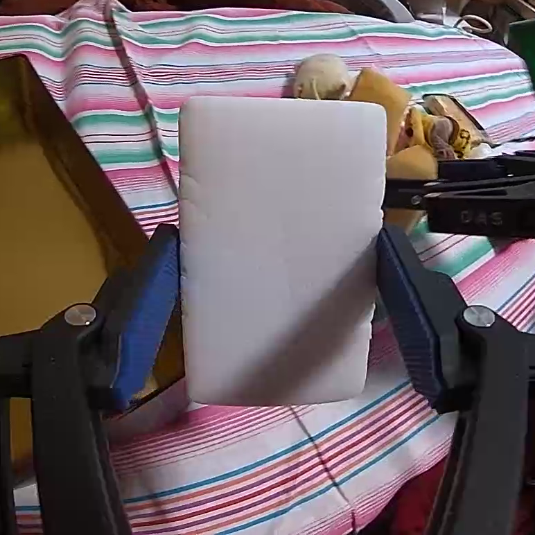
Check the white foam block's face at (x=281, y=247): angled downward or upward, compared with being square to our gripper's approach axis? upward
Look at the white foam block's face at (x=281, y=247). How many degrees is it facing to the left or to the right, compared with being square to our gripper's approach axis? to the right by 4 degrees
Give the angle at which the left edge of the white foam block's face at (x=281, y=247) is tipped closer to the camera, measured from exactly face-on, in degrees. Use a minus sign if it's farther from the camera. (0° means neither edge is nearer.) 5
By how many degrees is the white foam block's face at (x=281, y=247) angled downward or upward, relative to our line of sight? downward by 15 degrees
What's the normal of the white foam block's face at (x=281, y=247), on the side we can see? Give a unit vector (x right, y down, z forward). (0.06, 0.30, -0.95)
